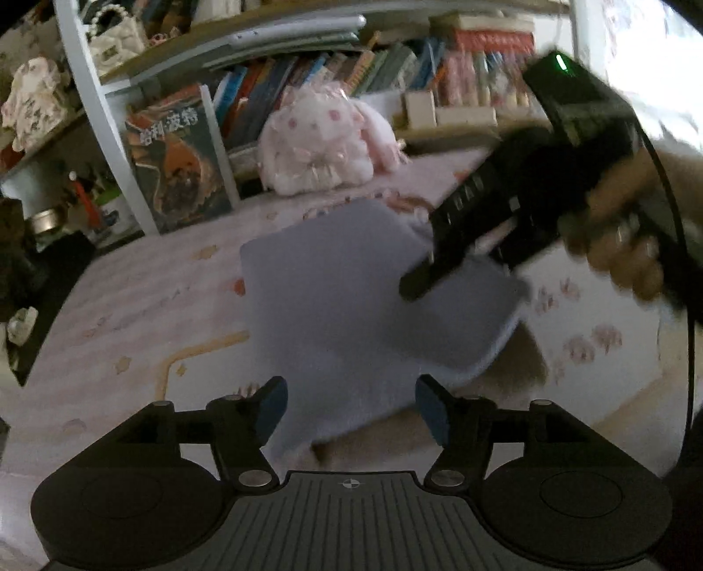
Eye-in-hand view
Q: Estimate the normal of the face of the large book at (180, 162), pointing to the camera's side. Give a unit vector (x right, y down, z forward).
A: x=-0.05, y=0.48, z=-0.88
